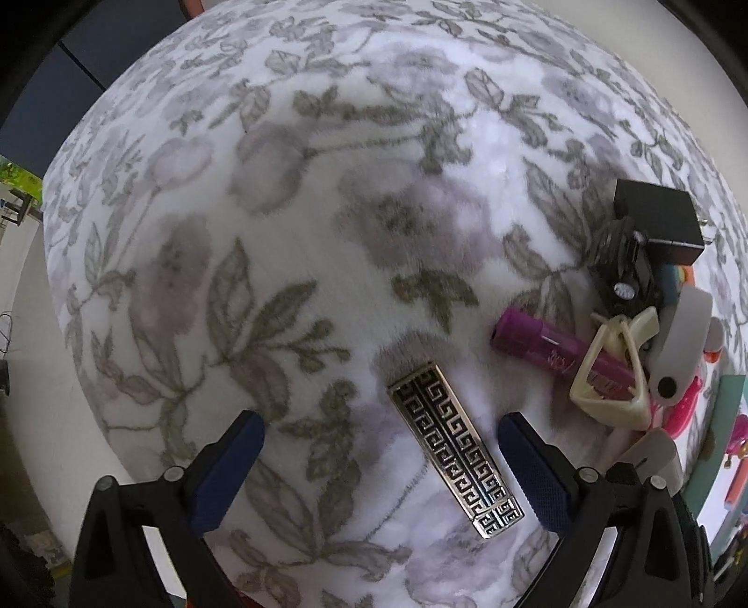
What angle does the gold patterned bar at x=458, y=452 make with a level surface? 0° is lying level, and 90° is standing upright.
0°.
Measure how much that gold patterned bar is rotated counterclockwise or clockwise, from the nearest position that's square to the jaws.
CCW by 32°.
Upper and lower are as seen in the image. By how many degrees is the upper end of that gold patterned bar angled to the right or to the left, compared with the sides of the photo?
Left by 30°.
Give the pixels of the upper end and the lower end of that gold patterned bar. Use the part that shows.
x=412, y=372 and x=503, y=530
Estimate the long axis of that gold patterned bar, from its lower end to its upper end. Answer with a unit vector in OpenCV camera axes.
(-0.50, -0.85, 0.17)
